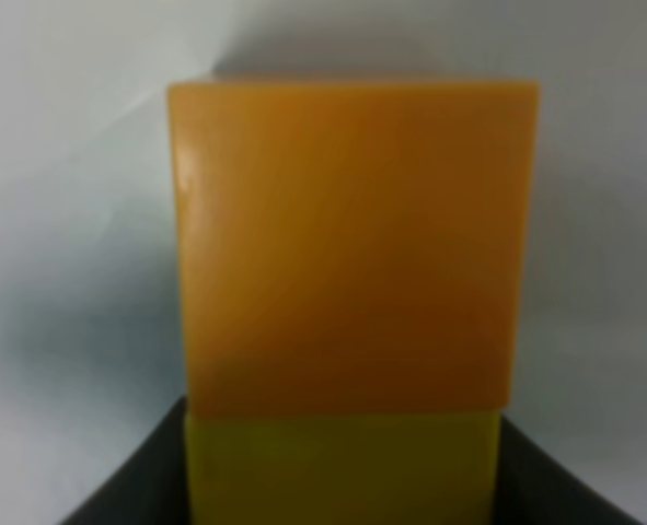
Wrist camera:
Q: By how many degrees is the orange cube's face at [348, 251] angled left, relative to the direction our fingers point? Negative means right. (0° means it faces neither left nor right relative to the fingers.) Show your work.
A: Normal (right, down, forward): [0.09, 0.30, -0.95]
Fingers: [-0.06, -0.38, 0.92]
Result: -1
